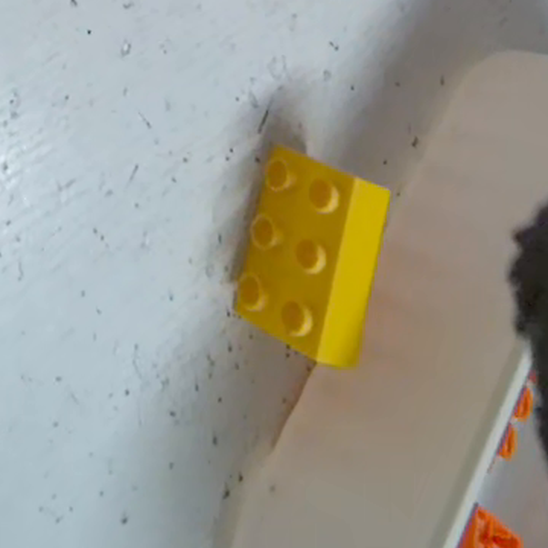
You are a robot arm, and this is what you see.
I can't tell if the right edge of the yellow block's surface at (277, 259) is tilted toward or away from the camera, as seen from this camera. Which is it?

toward

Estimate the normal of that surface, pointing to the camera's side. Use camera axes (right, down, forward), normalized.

(-0.51, -0.03, -0.86)

